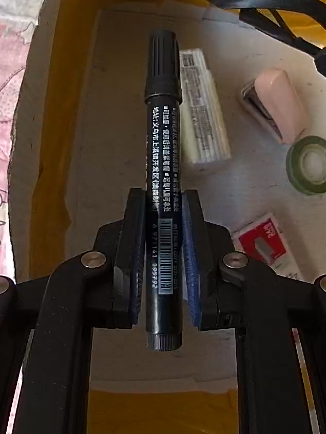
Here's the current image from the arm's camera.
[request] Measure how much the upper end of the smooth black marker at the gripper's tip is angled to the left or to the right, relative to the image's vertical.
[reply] 0°
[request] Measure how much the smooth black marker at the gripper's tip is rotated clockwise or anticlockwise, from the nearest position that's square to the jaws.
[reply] 0°
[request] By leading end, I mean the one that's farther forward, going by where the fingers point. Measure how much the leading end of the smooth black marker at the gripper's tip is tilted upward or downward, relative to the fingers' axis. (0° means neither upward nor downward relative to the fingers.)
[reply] upward by 53°
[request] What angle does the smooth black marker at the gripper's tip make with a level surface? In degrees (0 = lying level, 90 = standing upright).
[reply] 2°
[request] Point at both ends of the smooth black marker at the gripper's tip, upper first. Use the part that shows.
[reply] (163, 30) and (163, 351)
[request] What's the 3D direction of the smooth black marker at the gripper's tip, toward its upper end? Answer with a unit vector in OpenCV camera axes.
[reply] x=0.00, y=-1.00, z=0.06
